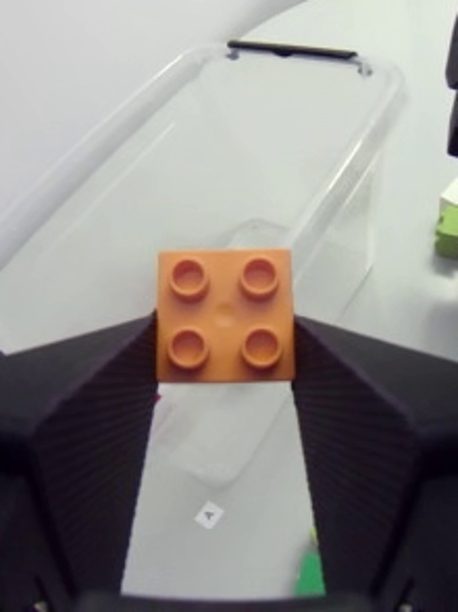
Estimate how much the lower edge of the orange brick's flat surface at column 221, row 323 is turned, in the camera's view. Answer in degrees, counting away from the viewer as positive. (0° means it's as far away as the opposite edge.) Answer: -4
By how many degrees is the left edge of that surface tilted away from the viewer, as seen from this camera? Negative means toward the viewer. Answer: 0
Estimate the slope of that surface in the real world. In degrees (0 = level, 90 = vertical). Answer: 31 degrees
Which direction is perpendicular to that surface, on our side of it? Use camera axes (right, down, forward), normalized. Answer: x=0.02, y=-0.12, z=-0.99
